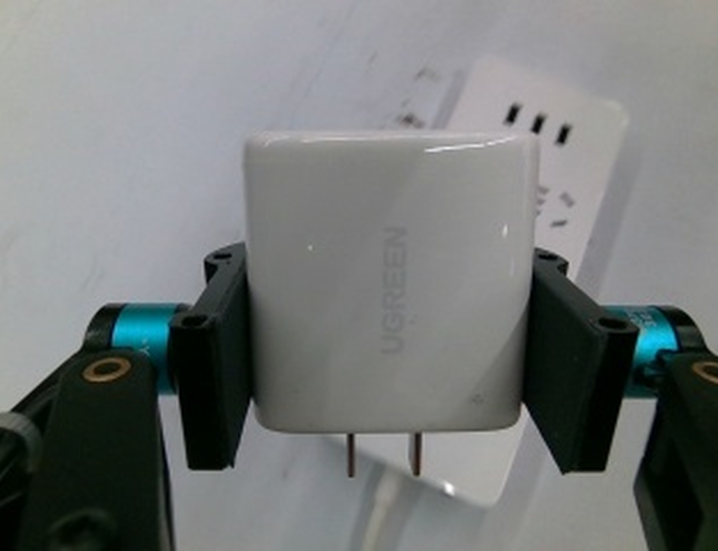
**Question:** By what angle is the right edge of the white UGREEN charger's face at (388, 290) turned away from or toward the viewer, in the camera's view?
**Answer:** Away from the viewer by 5°

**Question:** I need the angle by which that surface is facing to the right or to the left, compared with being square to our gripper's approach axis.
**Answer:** To the left by 1°

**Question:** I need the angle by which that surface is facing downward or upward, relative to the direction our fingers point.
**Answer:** Upward by 8°

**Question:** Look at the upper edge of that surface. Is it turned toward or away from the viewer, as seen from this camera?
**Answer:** Toward the viewer

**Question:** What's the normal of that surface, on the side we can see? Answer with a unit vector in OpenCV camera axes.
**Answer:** (0.03, 0.19, -0.98)

